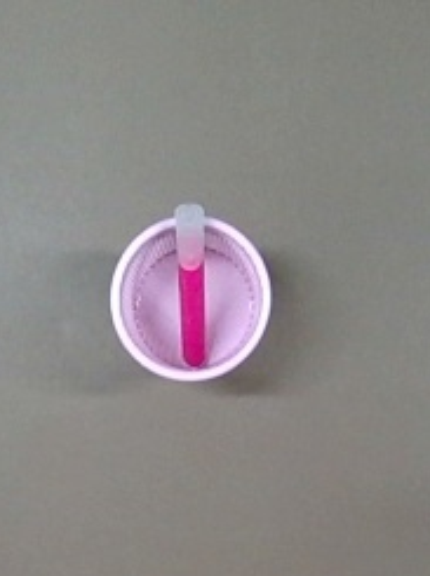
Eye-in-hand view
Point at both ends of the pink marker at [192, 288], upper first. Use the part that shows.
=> [189, 205] and [195, 368]
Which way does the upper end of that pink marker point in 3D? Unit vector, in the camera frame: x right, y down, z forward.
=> (-0.01, -0.66, -0.75)
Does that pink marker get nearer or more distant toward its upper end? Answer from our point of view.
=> Nearer
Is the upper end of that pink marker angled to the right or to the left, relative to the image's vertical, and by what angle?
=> 2° to the left
